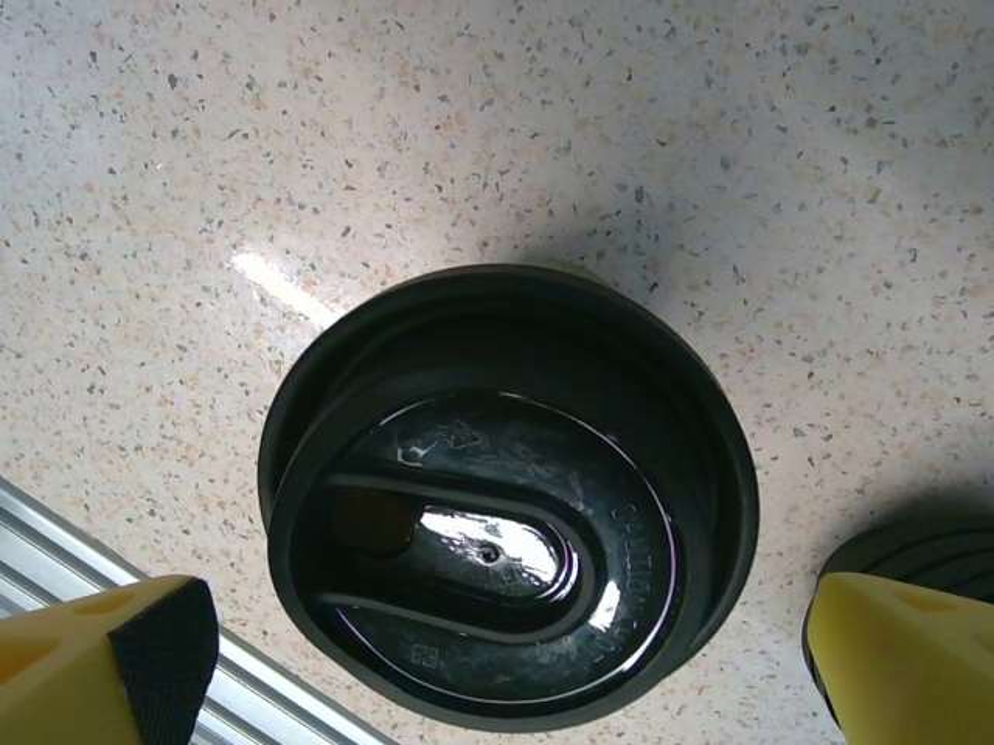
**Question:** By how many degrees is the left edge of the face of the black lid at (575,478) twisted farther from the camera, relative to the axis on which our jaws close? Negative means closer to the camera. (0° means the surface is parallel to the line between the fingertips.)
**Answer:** 8

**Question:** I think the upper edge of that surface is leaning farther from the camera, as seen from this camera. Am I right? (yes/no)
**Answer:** no

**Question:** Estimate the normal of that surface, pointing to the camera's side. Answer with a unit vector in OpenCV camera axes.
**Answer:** (-0.15, 0.32, -0.93)

